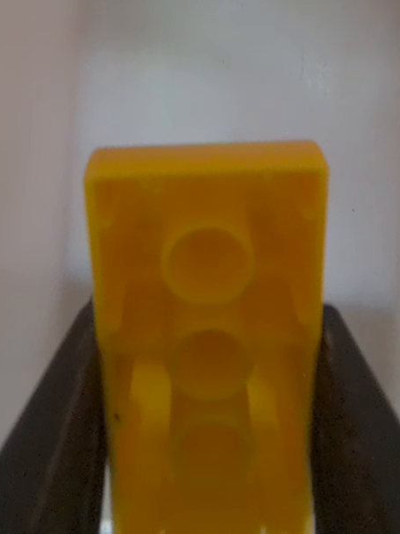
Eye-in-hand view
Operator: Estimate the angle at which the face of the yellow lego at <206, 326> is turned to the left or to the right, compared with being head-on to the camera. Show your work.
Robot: Normal (right, down, forward): (0.02, 0.59, -0.80)
Result: 2 degrees right
